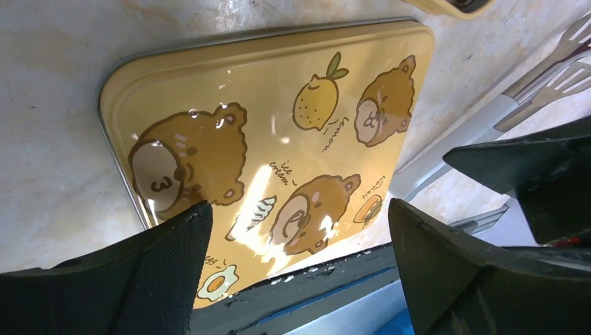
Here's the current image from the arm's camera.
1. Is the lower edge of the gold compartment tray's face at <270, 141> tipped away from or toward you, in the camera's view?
away
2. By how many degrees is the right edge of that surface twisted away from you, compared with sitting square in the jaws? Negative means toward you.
33
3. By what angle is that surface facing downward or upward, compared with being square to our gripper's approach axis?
up by 4°
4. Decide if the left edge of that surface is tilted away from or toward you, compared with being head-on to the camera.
toward
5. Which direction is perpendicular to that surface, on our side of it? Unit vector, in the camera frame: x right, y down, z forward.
(0.53, 0.60, -0.60)
